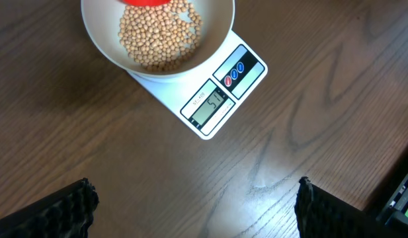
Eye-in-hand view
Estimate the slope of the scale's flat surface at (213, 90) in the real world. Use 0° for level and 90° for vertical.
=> 5°
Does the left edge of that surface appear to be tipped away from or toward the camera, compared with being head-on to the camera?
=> toward
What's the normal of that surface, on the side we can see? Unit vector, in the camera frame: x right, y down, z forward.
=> (0.19, -0.01, -0.98)
